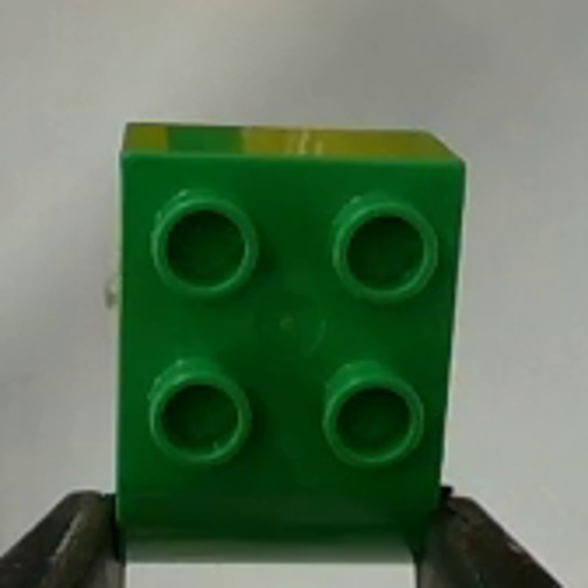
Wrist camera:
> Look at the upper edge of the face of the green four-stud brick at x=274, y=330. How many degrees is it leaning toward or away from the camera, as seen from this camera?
Toward by 14°
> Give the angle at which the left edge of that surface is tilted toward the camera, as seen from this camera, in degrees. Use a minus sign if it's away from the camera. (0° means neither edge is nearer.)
2
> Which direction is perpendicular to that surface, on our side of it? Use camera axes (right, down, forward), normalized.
[0.04, 0.21, -0.98]
